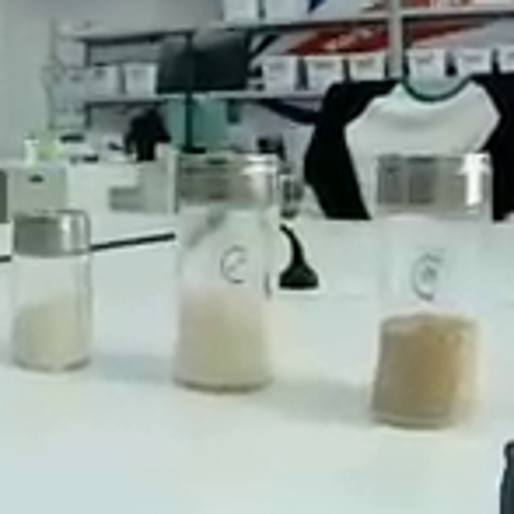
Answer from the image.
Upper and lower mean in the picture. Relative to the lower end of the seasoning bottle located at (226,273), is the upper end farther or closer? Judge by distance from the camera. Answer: Closer.
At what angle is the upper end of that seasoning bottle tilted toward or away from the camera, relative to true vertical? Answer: Toward the camera by 2°.
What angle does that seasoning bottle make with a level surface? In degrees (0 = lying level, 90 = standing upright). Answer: 88°.
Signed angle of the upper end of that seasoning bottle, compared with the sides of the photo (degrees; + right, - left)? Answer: 2
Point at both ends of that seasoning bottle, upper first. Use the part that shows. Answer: (228,155) and (221,390)
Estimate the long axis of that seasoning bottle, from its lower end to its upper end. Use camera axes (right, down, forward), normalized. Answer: (0.02, -0.98, -0.17)
